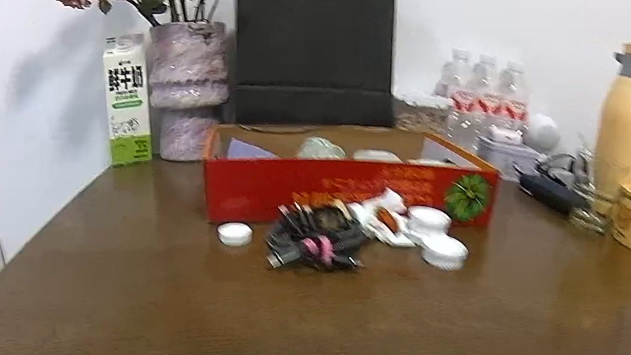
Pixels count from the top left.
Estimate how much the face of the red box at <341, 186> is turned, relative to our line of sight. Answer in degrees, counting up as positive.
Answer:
-20
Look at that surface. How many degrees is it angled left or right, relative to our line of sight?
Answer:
13 degrees right
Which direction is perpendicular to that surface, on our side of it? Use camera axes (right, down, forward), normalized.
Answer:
[0.16, 0.31, -0.94]
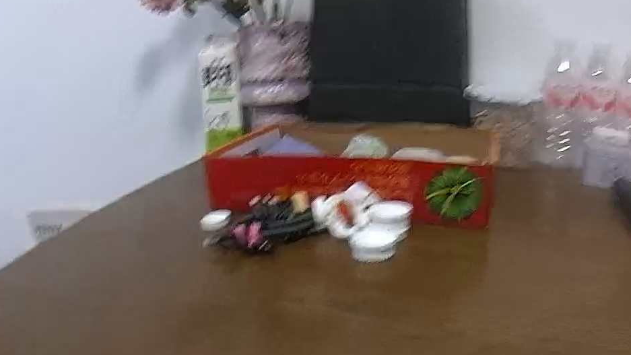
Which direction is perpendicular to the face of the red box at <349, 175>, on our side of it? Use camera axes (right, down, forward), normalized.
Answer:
[-0.31, 0.29, -0.90]
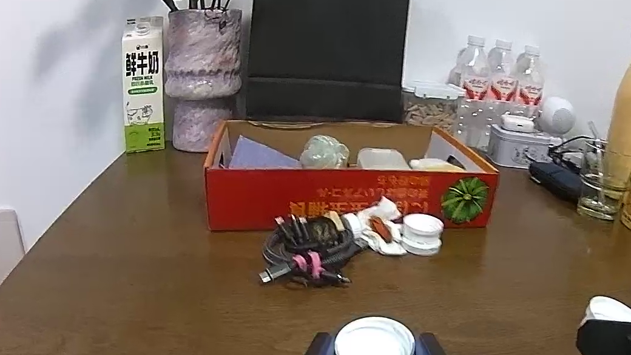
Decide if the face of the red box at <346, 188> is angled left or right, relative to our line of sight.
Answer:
Right
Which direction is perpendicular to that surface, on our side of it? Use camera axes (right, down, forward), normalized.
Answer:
[0.10, 0.39, -0.92]
